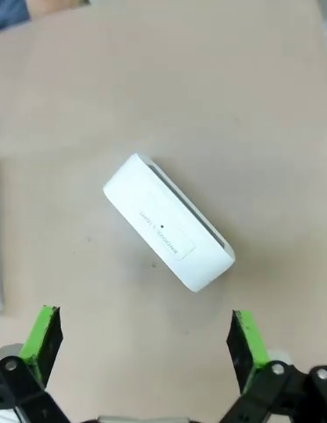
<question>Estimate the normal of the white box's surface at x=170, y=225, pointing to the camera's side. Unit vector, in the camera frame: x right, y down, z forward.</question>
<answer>(-0.12, 0.03, -0.99)</answer>
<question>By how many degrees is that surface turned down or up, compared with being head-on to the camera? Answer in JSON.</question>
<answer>{"direction": "down", "degrees": 4}</answer>
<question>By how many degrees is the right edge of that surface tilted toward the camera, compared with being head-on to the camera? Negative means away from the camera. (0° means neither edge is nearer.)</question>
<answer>6</answer>
